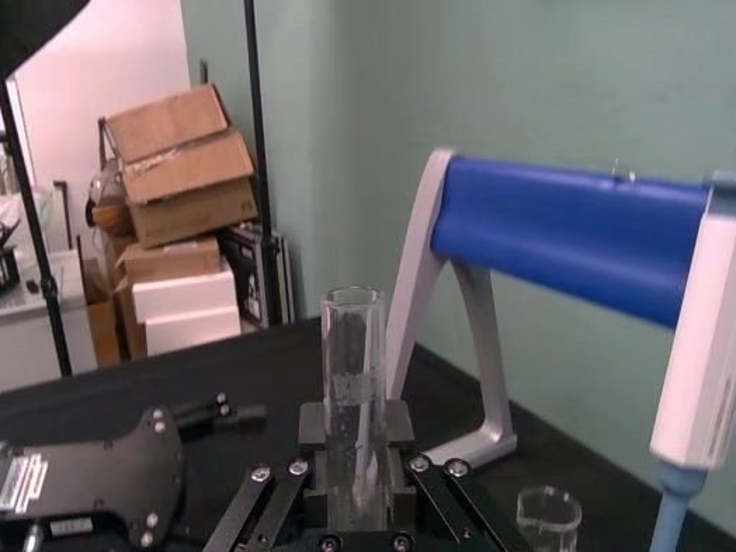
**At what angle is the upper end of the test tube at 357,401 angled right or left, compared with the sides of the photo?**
left by 1 deg

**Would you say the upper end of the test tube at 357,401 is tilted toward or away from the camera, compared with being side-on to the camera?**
toward

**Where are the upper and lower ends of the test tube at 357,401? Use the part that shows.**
354,287 and 360,530

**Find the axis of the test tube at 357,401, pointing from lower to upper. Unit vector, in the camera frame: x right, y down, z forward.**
(-0.02, -0.99, -0.15)

